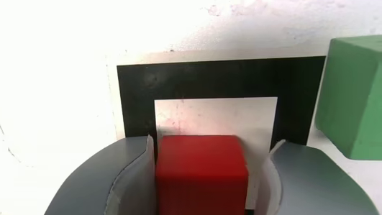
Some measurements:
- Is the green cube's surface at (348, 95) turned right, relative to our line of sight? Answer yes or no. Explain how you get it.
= Normal (right, down, forward): x=-1.00, y=0.02, z=0.05
Result: No
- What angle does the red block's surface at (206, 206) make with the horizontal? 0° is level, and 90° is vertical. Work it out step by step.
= Normal (right, down, forward): x=-0.02, y=0.23, z=-0.97
Up: x=-0.02, y=0.31, z=-0.95
Result: 5 degrees
